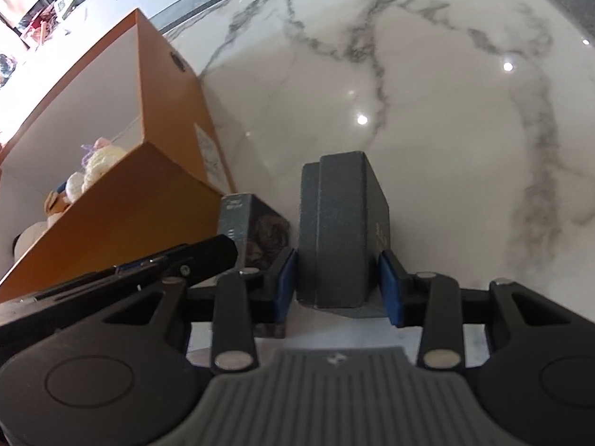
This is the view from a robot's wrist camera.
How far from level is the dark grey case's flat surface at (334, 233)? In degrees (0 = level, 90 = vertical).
2°
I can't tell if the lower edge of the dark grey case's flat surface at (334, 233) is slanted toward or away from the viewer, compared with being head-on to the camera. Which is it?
Toward
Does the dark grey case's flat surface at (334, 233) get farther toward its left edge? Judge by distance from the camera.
Yes
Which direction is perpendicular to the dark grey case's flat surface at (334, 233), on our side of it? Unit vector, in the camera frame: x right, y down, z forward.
(-0.39, -0.35, -0.85)
